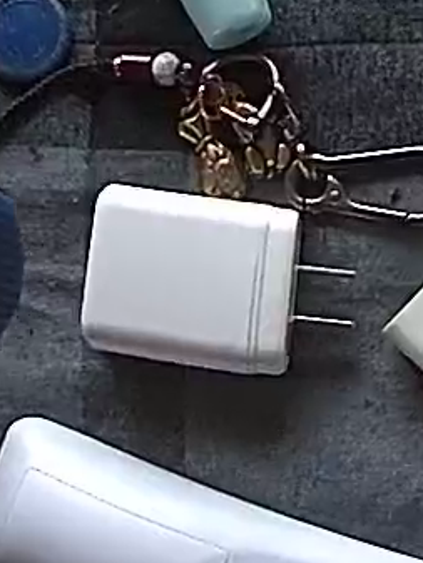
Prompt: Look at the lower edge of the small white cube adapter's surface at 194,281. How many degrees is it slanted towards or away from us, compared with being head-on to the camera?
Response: 2° towards us.

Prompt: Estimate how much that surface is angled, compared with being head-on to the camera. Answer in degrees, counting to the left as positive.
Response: 11

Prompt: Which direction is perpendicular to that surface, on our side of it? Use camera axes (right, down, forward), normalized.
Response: x=-0.17, y=-0.04, z=-0.99

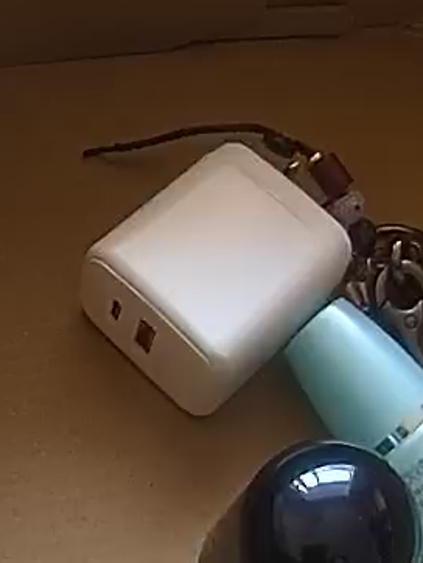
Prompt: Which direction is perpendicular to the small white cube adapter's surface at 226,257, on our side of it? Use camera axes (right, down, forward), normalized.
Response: x=0.24, y=-0.52, z=-0.82

